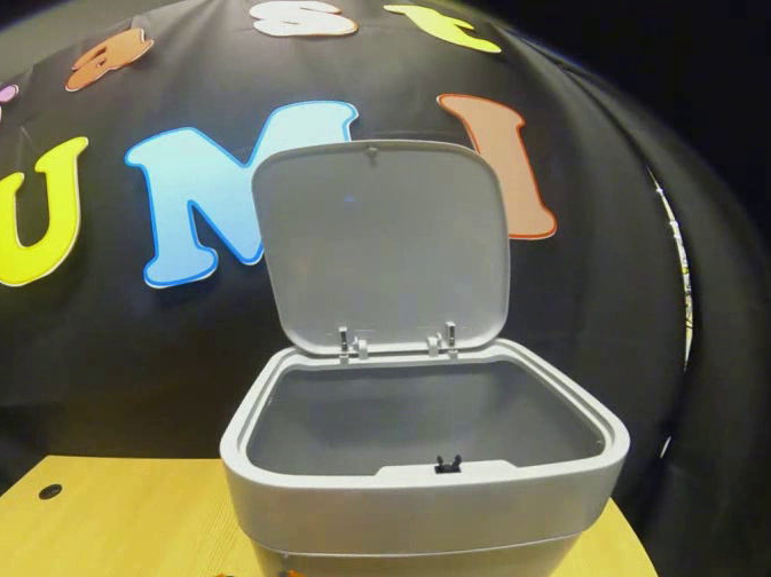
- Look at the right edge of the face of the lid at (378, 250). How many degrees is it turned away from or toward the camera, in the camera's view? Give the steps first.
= Normal (right, down, forward): [0.10, 0.19, -0.98]
Result: 5° away from the camera
